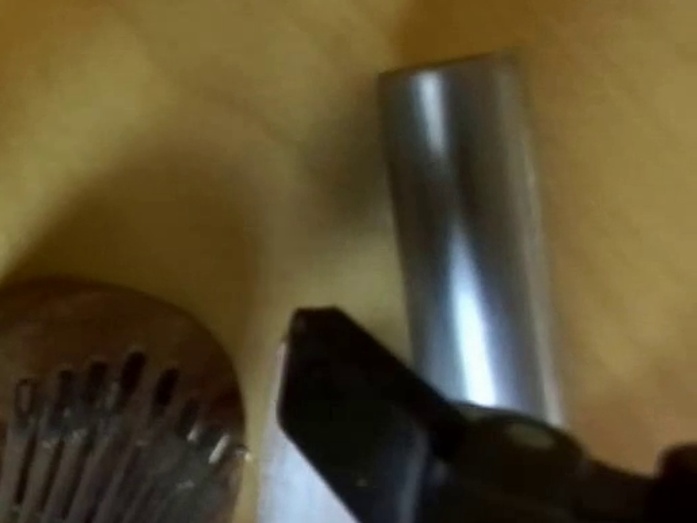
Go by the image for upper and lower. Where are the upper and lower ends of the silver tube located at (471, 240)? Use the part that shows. (453, 61) and (490, 423)
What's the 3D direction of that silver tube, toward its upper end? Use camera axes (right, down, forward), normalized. (-0.09, -0.98, -0.17)
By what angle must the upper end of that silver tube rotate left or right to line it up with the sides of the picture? Turn it right by 6 degrees
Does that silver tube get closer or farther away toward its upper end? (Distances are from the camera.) Closer
